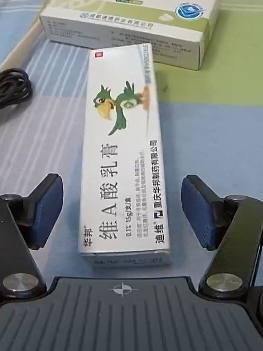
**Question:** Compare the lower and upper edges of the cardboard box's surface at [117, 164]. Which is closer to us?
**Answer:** Lower.

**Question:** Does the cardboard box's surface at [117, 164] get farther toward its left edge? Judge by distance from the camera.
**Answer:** Yes.

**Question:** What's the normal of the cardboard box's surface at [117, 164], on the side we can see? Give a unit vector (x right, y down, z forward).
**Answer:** x=-0.12, y=-0.44, z=-0.89

